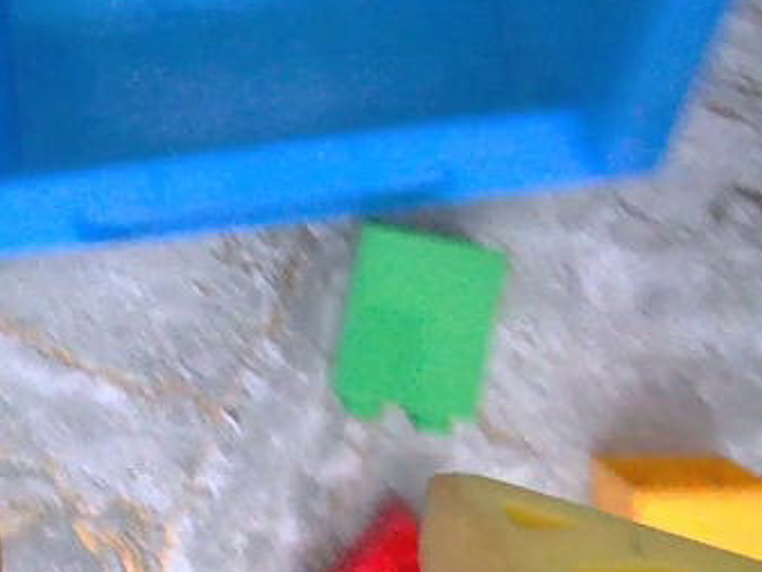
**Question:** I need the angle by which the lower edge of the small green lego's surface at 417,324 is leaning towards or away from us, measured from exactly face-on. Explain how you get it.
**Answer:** Normal (right, down, forward): (0.11, 0.08, -0.99)
Result: Away by 7 degrees.

